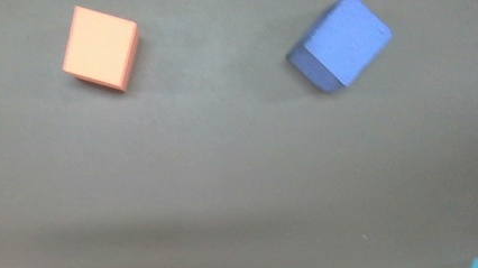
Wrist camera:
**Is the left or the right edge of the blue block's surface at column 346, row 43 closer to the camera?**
Left

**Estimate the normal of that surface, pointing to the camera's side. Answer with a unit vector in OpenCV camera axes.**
[0.16, 0.01, -0.99]

